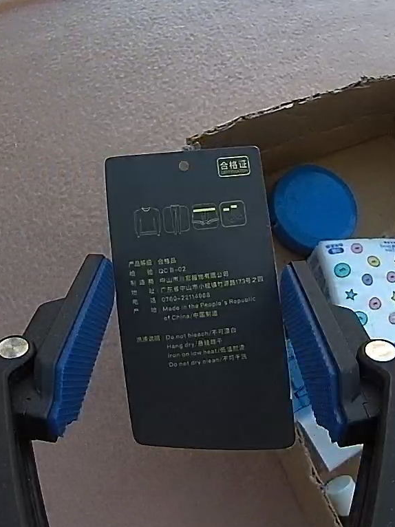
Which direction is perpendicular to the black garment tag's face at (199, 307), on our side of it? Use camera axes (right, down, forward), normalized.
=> [0.04, -0.03, -1.00]
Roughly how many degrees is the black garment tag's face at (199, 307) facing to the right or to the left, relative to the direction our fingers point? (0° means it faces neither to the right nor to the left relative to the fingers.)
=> To the right by 2°
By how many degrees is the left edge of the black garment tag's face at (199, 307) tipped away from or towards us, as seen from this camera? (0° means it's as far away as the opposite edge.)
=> Towards us by 3°
